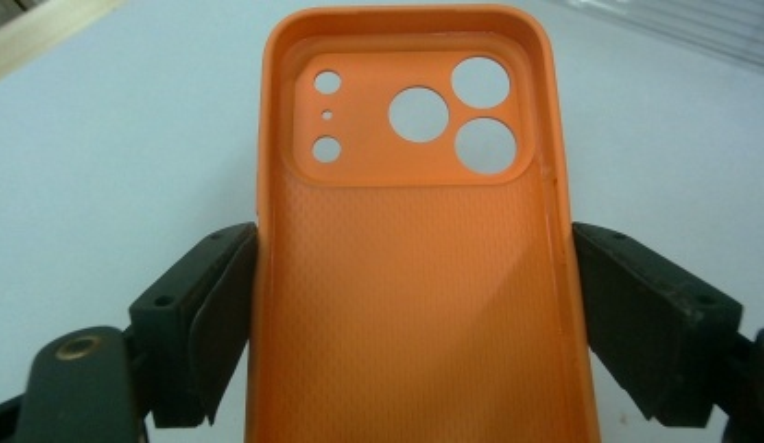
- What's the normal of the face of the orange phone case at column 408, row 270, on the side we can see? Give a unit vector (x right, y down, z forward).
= x=0.00, y=-0.21, z=-0.98
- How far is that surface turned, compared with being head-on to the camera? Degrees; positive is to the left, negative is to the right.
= -4
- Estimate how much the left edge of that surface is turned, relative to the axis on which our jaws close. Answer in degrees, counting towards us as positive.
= -1
